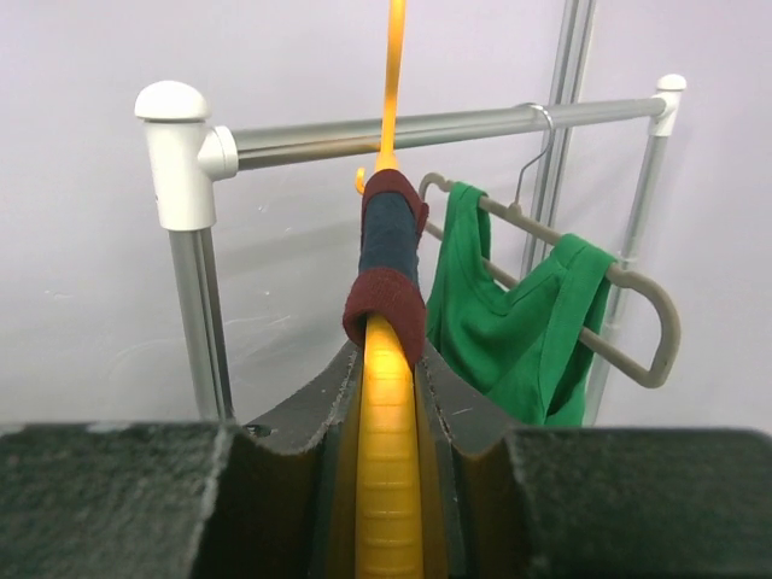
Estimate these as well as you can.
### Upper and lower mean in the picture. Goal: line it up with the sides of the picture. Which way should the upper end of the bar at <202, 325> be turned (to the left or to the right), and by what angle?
Turn it to the right by 8°.

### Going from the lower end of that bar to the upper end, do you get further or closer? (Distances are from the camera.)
Closer.

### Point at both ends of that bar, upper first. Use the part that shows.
<189, 229> and <215, 422>

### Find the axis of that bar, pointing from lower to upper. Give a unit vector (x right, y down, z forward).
(0.06, -0.90, -0.44)

